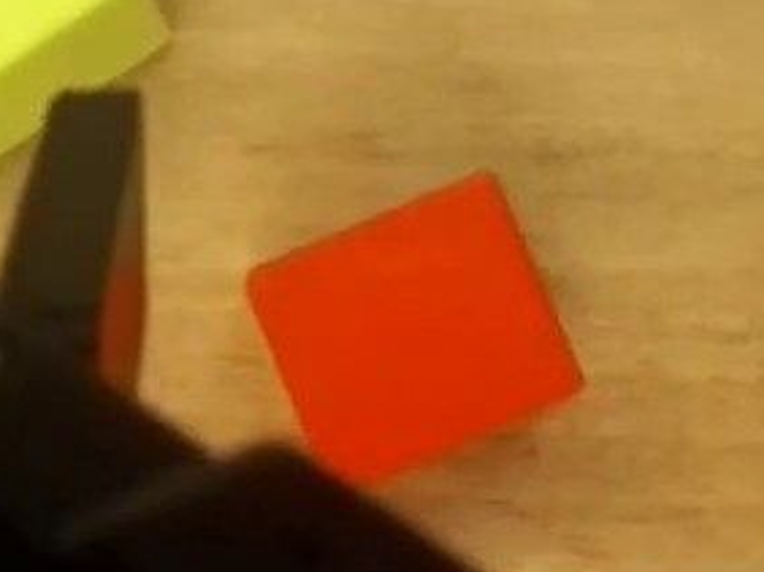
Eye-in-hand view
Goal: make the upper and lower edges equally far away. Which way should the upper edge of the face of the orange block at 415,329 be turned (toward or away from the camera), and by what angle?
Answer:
turn it away from the camera by 3 degrees
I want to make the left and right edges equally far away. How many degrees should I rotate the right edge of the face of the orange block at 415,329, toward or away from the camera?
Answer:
turn it toward the camera by 3 degrees
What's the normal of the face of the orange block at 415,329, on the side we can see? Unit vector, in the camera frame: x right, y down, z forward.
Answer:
x=0.03, y=0.03, z=-1.00
